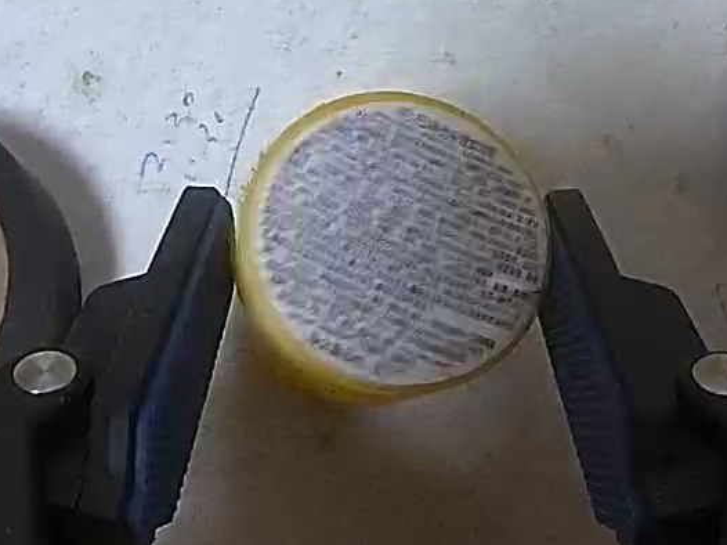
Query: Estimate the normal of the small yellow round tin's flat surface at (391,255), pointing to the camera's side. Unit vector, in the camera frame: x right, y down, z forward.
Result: x=0.06, y=-0.18, z=-0.98
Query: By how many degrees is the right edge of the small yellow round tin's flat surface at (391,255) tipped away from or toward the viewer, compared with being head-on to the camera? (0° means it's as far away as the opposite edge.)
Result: Away by 6 degrees.
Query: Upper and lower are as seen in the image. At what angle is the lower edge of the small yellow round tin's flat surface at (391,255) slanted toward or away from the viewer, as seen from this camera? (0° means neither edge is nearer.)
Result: Toward by 12 degrees.
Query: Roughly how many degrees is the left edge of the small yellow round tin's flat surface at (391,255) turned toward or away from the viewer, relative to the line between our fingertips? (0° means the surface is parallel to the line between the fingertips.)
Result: Toward by 4 degrees.
